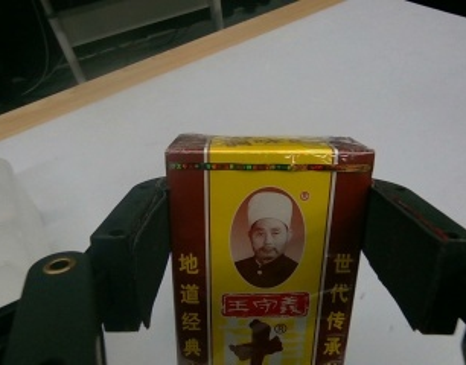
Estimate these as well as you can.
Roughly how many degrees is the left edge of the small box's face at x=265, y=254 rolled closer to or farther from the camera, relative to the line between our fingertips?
1° closer
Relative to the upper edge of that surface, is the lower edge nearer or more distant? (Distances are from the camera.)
more distant
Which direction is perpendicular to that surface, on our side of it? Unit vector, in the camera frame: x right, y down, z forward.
(0.01, 0.24, -0.97)
